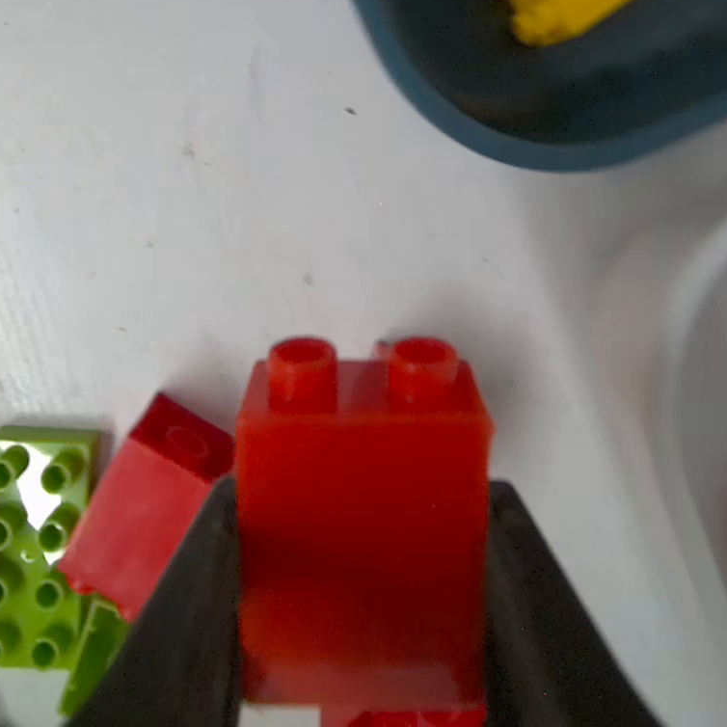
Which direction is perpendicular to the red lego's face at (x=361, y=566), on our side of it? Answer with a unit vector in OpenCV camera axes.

x=0.02, y=0.36, z=-0.93

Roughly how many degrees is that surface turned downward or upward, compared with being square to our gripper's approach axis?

23° up

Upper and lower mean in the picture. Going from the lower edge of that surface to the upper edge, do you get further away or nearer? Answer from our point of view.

Nearer

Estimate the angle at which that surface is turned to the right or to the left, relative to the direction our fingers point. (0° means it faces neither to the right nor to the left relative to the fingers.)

0°

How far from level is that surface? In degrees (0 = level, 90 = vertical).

5°

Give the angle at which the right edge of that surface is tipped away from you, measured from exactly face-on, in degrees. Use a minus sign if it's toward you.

1

